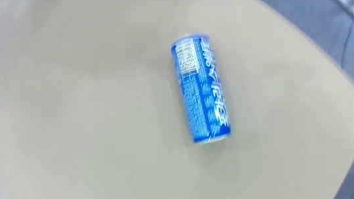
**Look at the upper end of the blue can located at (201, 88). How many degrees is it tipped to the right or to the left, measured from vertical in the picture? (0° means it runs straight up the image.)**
15° to the left

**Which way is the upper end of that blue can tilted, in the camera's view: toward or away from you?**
away from me

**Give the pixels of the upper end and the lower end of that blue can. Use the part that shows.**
(186, 35) and (214, 141)

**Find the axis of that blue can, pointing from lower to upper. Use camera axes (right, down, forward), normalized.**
(-0.24, -0.96, 0.14)

